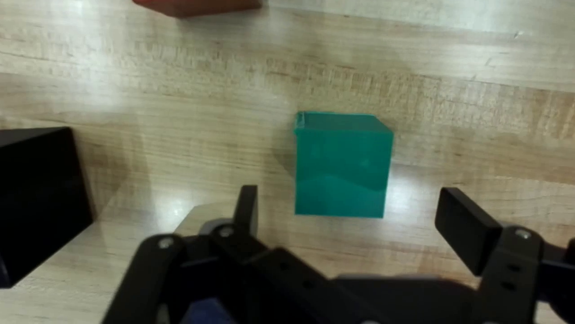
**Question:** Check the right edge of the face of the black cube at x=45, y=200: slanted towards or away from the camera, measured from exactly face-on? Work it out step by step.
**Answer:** Normal (right, down, forward): [1.00, -0.07, -0.05]
Result: Away.

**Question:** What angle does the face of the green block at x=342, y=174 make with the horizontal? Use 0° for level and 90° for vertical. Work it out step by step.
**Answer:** Normal (right, down, forward): [-0.04, 0.27, -0.96]
Up: [-0.05, 0.28, -0.96]
Result: 1 degree.

